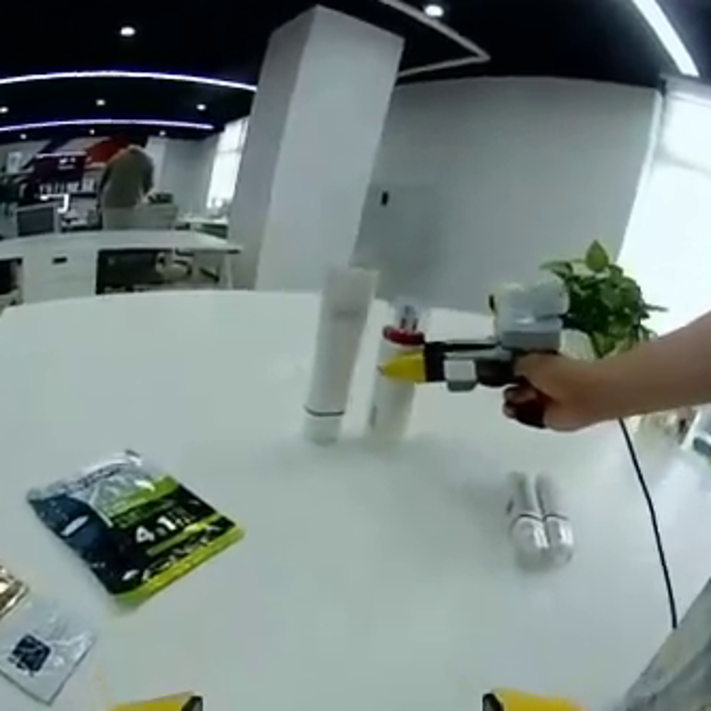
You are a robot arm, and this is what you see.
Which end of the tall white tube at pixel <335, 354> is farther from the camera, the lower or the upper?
lower
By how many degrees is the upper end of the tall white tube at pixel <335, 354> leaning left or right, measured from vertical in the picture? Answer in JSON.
{"direction": "right", "degrees": 12}
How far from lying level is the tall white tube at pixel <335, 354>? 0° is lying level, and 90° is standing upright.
86 deg
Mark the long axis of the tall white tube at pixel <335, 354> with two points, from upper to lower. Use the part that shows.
<354, 267> and <317, 441>
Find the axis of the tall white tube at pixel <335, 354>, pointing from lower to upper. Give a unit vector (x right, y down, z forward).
[0.21, -0.95, -0.22]
